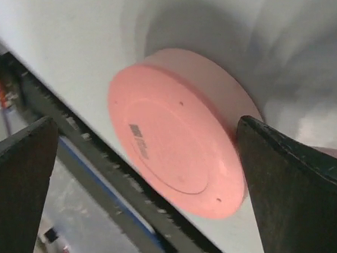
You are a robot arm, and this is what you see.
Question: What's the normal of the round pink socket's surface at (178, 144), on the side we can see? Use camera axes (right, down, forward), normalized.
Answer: x=-0.65, y=0.51, z=-0.57

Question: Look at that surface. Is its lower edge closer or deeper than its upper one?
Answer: deeper

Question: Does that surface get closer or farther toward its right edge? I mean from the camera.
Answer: closer

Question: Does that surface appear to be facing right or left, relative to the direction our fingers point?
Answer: left

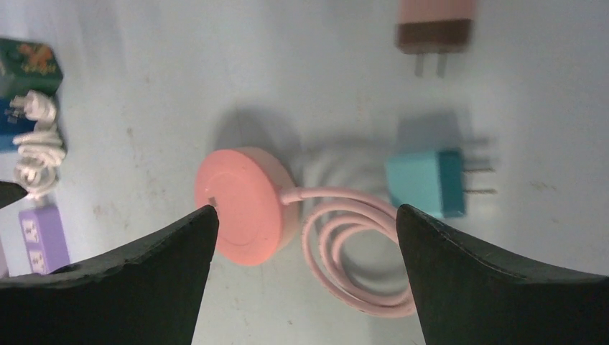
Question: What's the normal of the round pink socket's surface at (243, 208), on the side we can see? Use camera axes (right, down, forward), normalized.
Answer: x=-0.53, y=0.20, z=-0.82

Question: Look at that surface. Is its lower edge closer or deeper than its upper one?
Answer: deeper

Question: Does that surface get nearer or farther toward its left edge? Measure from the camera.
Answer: farther

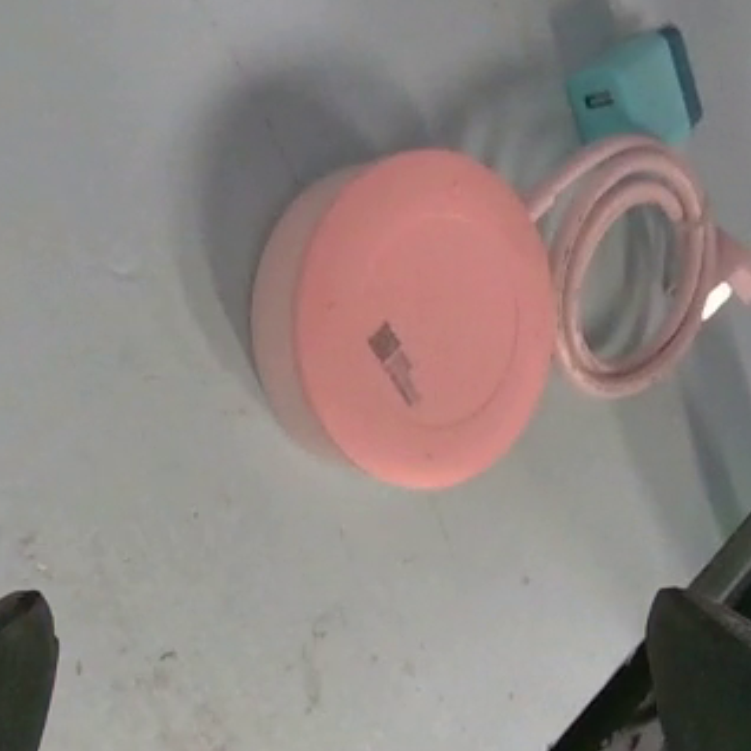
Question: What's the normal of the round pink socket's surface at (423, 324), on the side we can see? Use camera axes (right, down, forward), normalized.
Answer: x=0.61, y=0.05, z=-0.79

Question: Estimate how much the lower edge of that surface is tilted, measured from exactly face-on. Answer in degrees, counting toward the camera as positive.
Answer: -1

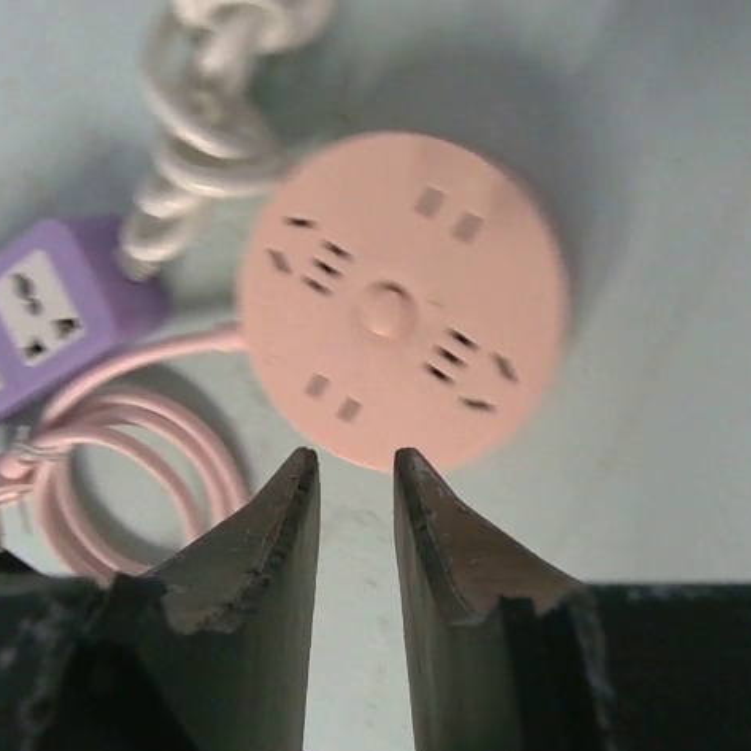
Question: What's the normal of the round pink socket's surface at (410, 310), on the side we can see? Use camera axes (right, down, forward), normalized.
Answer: x=-0.33, y=0.23, z=-0.92

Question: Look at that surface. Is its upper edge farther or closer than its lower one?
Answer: closer

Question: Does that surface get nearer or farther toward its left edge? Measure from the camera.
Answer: farther

